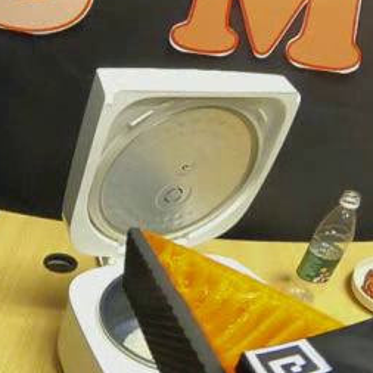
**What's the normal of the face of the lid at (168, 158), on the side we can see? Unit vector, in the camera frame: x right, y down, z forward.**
x=0.45, y=0.64, z=-0.62

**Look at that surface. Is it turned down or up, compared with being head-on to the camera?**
Down.

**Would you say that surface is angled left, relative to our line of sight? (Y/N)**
N

